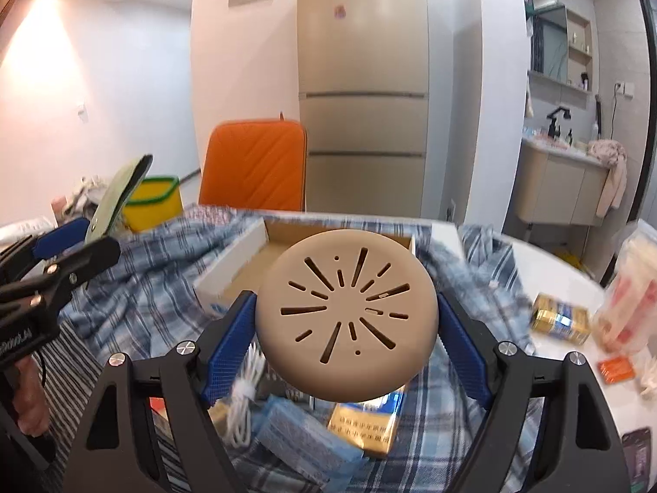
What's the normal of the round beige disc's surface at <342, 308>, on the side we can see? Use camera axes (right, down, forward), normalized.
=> [-0.08, -0.57, -0.82]
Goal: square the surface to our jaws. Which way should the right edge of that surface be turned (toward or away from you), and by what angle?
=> turn it 2° away from me
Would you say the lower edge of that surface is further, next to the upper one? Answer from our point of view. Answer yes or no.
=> no
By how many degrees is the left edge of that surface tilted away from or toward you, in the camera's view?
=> 2° away from me
